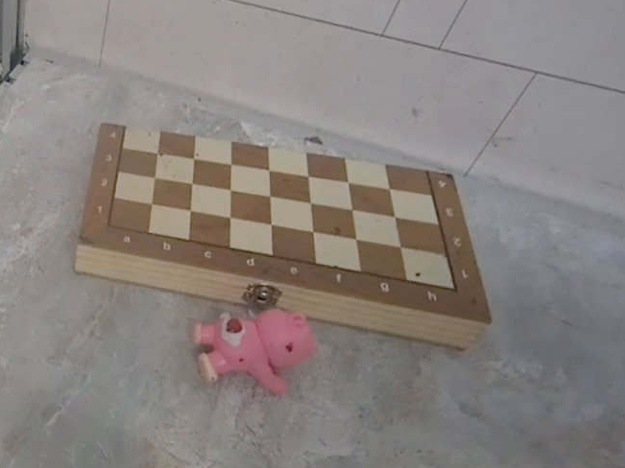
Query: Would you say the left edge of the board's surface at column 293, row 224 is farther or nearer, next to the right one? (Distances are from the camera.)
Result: nearer
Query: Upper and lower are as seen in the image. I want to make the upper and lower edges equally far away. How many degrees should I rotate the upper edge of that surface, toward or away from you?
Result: turn it 46 degrees toward me
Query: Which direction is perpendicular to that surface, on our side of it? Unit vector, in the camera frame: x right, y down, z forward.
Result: (0.33, -0.68, -0.66)
